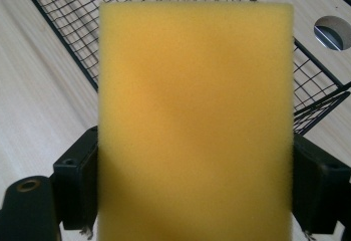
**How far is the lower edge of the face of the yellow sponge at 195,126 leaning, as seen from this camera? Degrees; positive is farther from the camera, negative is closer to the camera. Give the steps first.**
Normal (right, down, forward): [0.04, 0.05, -1.00]
Result: 5

